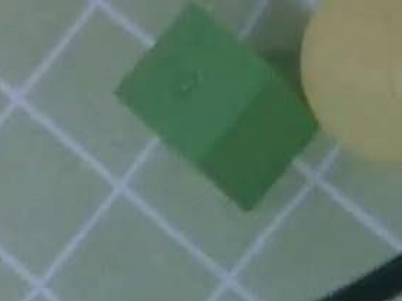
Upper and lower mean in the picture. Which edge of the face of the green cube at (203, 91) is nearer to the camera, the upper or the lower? The lower edge.
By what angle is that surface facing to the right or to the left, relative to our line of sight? To the left by 27 degrees.
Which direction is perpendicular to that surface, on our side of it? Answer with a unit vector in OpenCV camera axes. (-0.41, -0.40, -0.82)
